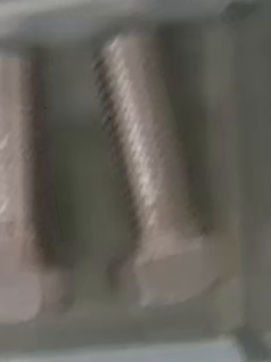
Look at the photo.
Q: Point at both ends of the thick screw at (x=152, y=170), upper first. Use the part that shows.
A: (x=120, y=32) and (x=183, y=300)
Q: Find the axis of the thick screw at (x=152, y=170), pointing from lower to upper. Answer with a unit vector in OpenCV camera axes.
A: [-0.27, -0.96, 0.06]
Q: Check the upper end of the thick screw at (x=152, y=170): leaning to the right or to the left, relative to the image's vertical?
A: Left
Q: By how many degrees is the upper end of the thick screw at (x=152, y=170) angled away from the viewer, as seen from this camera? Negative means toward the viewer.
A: 4
